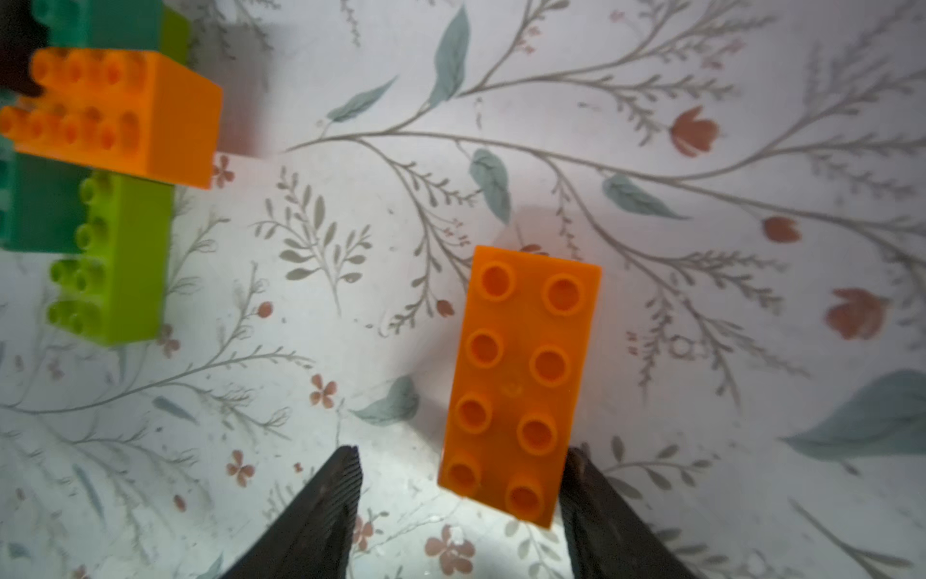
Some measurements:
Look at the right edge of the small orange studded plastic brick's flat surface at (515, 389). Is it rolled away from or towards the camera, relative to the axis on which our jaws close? Towards.
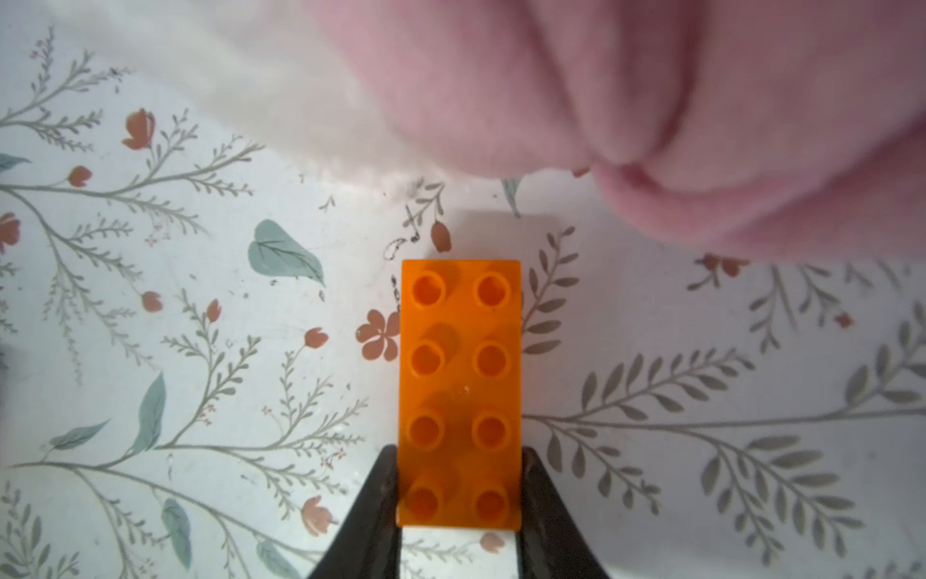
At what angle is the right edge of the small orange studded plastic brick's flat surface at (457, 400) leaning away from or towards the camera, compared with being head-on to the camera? 3° towards.
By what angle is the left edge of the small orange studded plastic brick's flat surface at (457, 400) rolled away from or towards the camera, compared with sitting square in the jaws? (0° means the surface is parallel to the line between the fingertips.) 3° away.
